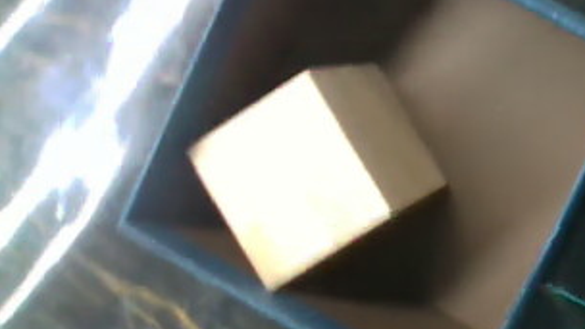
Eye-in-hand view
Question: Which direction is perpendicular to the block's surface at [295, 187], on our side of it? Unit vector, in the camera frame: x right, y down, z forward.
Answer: [-0.47, 0.12, -0.88]

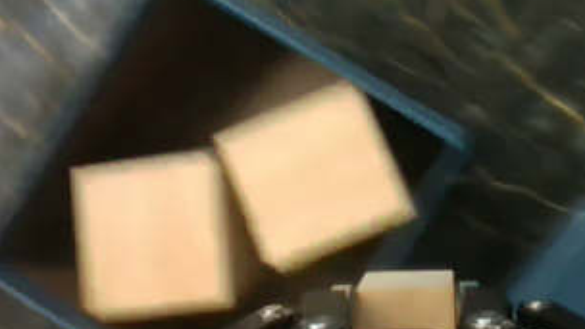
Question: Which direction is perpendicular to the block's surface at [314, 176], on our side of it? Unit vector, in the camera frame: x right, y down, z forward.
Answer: [-0.15, -0.01, -0.99]

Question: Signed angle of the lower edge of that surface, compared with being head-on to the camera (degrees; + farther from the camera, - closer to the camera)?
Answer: 0

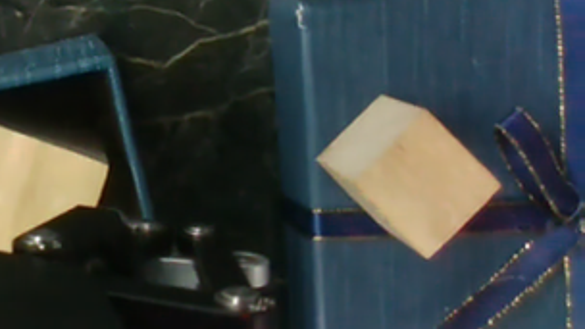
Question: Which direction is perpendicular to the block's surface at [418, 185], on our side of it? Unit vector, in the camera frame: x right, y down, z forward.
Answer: [0.26, 0.15, -0.95]

